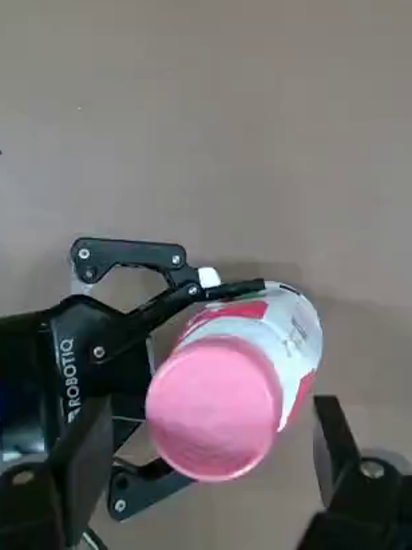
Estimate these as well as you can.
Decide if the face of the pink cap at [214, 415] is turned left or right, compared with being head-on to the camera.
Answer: left
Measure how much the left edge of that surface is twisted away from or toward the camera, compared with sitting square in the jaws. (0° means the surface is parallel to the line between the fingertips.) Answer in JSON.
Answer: {"direction": "away", "degrees": 5}
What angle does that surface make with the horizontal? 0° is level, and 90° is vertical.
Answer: 6°
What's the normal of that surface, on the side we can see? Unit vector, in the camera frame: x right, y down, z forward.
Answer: x=-0.16, y=-0.04, z=-0.99
